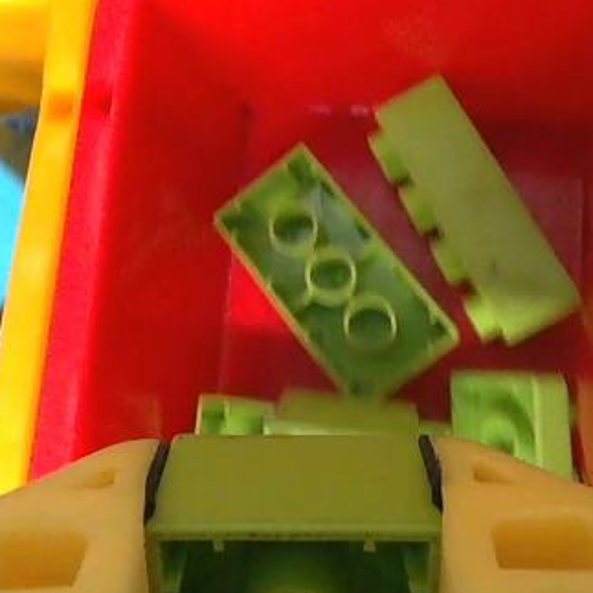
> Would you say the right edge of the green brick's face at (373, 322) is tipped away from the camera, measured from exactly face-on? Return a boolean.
false
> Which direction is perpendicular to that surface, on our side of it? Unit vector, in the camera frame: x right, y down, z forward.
(-0.25, -0.08, -0.96)
